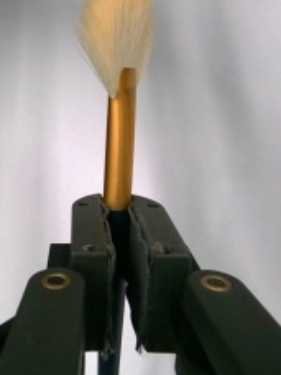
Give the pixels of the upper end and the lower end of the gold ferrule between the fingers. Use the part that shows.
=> (125, 68) and (117, 210)
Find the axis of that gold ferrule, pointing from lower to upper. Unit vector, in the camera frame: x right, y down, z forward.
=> (0.06, -0.99, -0.13)
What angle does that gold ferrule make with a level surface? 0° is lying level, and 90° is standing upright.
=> 33 degrees.
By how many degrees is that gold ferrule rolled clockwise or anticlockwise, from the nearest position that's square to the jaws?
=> Clockwise by 2 degrees.
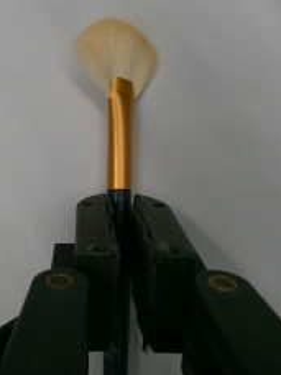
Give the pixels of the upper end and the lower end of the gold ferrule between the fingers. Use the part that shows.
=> (121, 78) and (120, 188)
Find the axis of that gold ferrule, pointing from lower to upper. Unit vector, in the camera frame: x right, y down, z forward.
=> (0.00, -0.99, 0.12)
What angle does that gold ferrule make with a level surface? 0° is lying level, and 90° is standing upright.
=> 3 degrees.
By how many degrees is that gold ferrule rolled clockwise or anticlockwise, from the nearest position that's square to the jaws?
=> Clockwise by 1 degree.
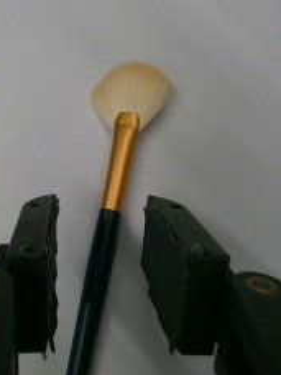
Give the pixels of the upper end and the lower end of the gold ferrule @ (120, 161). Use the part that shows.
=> (129, 112) and (111, 210)
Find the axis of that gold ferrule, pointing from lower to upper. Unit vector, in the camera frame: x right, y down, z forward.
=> (0.16, -0.95, 0.26)
